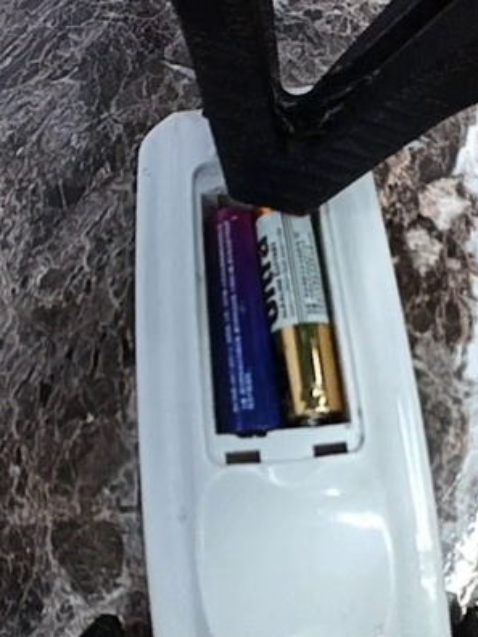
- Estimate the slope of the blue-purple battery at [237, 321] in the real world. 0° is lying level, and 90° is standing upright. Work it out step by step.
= Ends: upper [226, 207]; lower [250, 434]
Axis, lower to upper (right, down, forward): (-0.10, -0.93, 0.36)
Up: (-0.09, -0.34, -0.94)
Result: 1 degree
